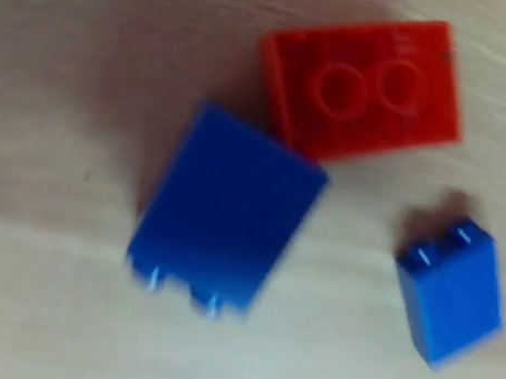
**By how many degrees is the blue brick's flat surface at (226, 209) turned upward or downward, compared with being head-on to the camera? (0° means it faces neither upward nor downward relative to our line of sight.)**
16 degrees down.

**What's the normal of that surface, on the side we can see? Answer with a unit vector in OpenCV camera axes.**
[0.14, 0.24, -0.96]

